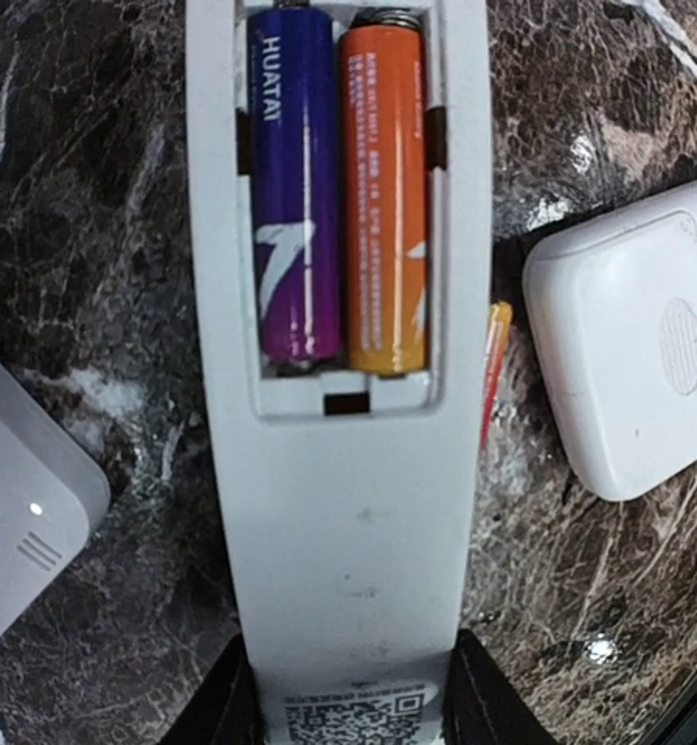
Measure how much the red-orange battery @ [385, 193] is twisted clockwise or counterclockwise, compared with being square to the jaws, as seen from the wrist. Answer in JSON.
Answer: {"direction": "counterclockwise", "degrees": 1}
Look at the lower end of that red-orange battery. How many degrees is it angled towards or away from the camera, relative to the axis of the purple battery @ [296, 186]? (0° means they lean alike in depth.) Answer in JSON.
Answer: {"direction": "none", "degrees": 0}
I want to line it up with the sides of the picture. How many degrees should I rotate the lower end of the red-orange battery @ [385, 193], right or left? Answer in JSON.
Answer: {"turn": "left", "degrees": 2}
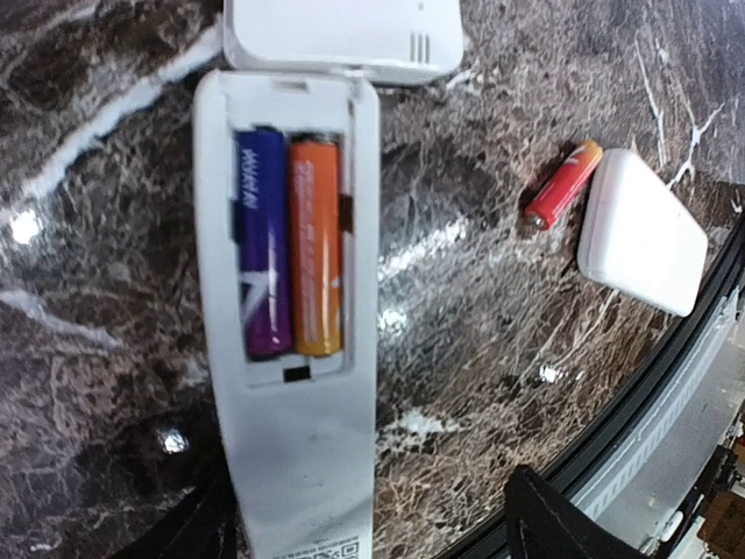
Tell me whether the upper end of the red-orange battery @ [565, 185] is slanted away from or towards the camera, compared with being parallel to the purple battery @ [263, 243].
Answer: away
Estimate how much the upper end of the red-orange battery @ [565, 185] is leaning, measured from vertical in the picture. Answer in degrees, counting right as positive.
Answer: 39
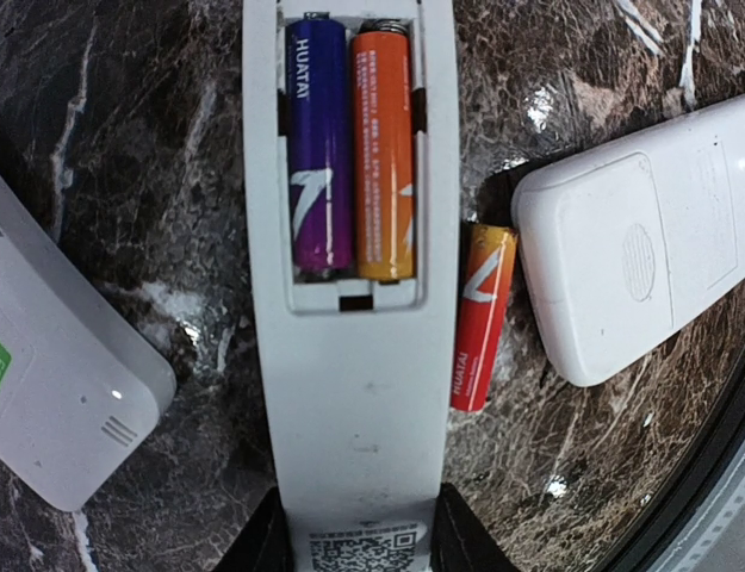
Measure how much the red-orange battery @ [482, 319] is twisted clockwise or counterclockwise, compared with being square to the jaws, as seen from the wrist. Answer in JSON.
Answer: {"direction": "clockwise", "degrees": 7}
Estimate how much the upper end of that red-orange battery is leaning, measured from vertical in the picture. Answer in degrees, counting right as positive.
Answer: 10
